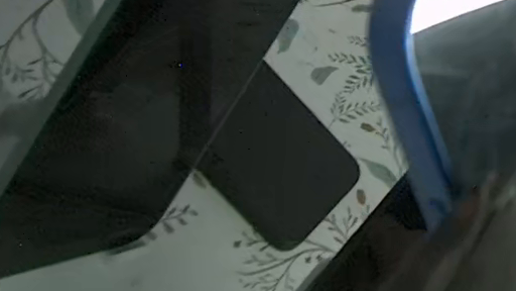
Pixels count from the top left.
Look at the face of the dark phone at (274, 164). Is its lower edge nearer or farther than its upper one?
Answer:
nearer
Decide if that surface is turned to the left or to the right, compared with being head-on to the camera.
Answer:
to the right
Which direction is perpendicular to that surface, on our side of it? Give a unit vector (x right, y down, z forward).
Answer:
[0.45, -0.50, -0.74]
